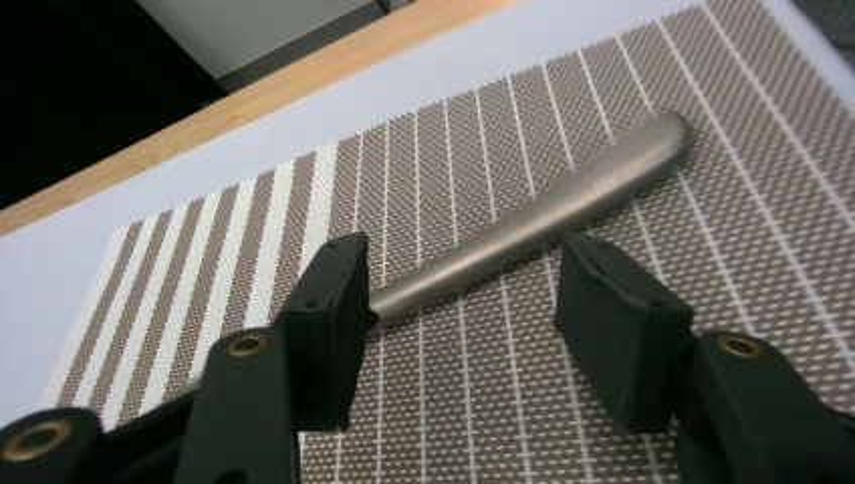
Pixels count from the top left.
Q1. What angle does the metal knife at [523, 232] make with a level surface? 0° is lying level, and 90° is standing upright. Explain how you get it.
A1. Ends: left [374, 316]; right [694, 134]
Axis, right to left (right, down, forward): x=-0.85, y=0.50, z=0.18
Up: x=-0.42, y=-0.49, z=-0.76
Result: 1°

